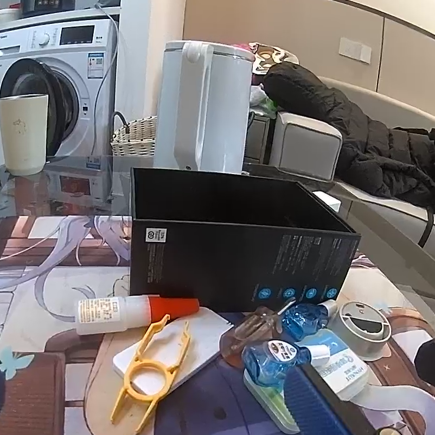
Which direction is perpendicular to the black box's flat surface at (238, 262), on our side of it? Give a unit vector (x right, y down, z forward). (0.25, 0.42, -0.87)
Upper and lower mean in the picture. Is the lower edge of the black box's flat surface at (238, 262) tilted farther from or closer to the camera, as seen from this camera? Farther
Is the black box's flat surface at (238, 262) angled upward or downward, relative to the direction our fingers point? Down
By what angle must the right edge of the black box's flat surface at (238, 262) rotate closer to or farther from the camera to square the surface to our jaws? Turn it closer to the camera by 3 degrees
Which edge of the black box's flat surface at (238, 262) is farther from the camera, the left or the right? Right
